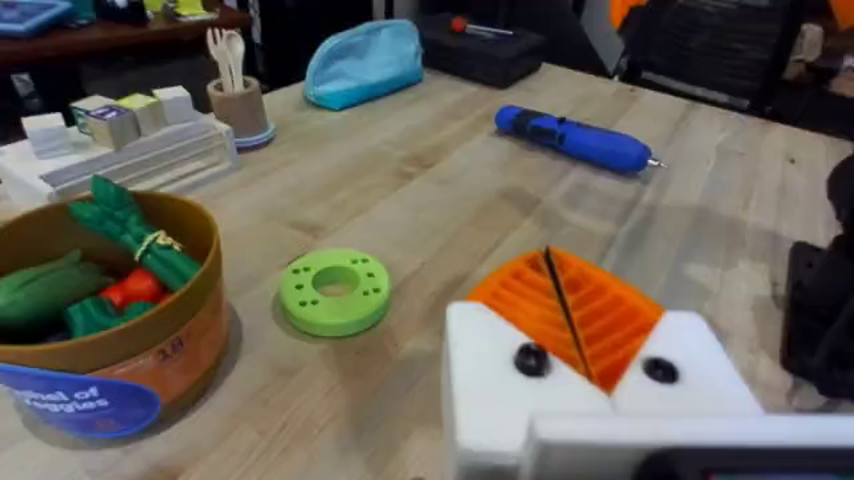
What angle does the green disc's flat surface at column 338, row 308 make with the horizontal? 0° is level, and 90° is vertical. 1 degree
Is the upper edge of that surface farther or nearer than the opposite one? farther
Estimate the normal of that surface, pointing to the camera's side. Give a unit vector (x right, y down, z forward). (0.09, -0.78, -0.61)
